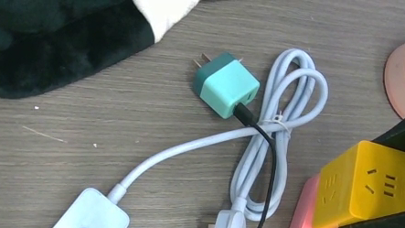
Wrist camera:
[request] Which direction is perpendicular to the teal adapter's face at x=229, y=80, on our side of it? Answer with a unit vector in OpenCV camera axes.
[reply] [0.21, -0.53, -0.82]
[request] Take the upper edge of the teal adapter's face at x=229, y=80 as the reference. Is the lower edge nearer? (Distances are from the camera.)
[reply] Yes.
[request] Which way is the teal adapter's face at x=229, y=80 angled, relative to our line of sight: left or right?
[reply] Right.
